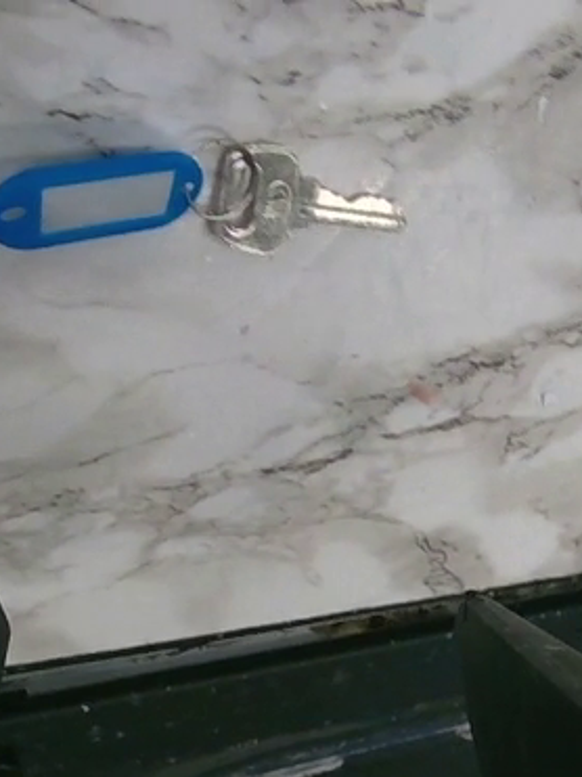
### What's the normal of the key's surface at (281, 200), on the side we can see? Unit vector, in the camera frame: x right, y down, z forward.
x=0.38, y=0.47, z=-0.79

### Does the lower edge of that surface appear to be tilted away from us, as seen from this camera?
yes

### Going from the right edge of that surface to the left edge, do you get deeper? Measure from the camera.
no

